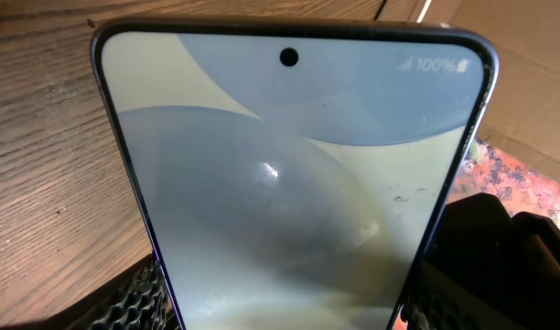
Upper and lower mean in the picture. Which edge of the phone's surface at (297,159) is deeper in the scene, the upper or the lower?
lower

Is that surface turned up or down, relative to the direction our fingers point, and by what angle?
down by 4 degrees

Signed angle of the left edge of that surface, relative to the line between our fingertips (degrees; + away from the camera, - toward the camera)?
2

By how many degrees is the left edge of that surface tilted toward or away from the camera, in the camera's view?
away by 1 degree

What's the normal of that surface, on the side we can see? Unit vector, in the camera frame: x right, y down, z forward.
[-0.07, 0.51, -0.86]

